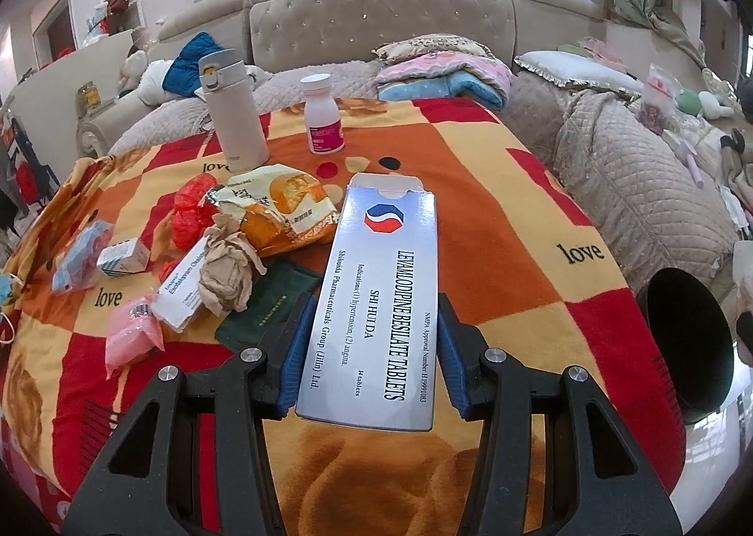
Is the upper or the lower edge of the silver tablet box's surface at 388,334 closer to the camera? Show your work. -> Normal (right, down, forward): (0.05, -0.52, -0.85)
Result: Lower
